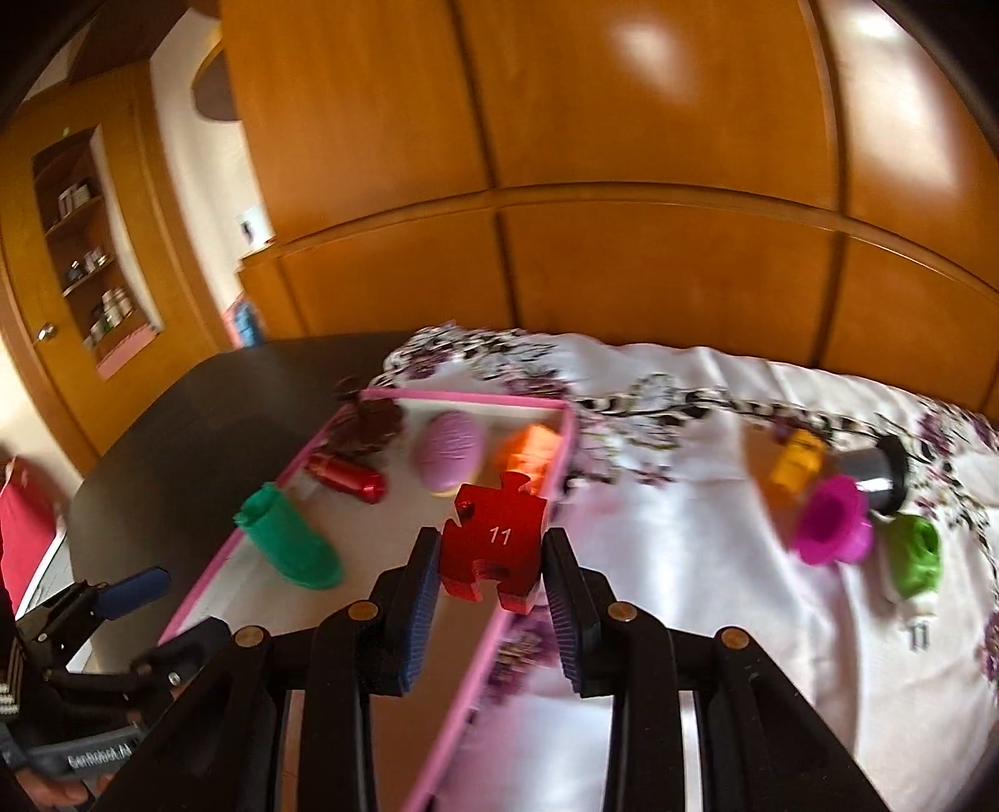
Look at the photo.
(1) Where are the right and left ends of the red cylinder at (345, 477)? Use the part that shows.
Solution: (385, 493) and (307, 460)
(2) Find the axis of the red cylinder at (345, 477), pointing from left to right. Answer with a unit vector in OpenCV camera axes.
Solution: x=0.91, y=0.20, z=-0.36
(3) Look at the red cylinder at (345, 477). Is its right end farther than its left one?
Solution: no
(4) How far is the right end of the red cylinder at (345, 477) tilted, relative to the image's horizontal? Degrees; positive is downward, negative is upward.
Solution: 23
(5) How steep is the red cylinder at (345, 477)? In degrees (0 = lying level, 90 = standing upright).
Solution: 5°
